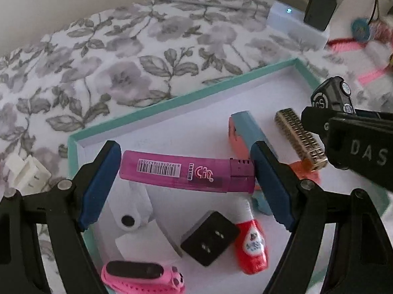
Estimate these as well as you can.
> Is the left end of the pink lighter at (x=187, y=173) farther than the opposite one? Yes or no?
Yes.
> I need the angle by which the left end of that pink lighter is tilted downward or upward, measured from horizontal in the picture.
Upward by 5 degrees.
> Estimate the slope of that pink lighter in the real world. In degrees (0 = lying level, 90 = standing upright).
6 degrees.
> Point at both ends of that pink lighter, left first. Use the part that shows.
(x=120, y=164) and (x=255, y=177)
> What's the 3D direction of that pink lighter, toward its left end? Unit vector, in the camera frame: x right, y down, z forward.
x=-0.99, y=-0.07, z=0.14
